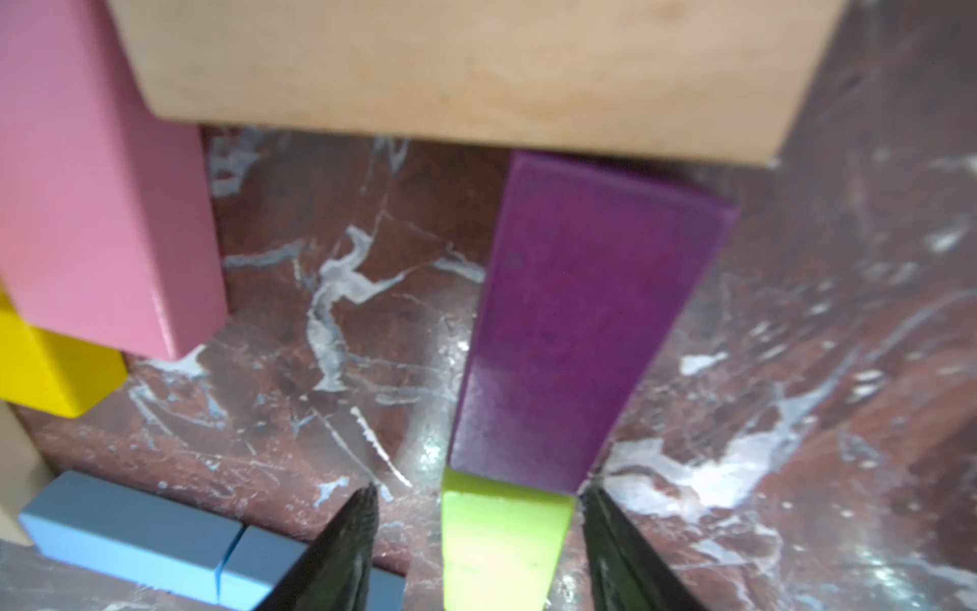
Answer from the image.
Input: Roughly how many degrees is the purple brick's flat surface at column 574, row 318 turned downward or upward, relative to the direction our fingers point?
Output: down by 4 degrees
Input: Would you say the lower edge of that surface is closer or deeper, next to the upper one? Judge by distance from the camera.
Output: deeper
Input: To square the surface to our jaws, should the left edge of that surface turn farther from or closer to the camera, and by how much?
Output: turn it closer to the camera by 6 degrees
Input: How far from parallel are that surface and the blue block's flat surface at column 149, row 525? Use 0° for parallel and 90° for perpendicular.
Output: 76 degrees
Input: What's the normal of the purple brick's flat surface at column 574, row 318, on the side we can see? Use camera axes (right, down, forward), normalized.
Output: (-0.10, 0.51, -0.85)
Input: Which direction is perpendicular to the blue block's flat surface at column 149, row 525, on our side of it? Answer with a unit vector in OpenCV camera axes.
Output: (0.26, -0.66, -0.70)
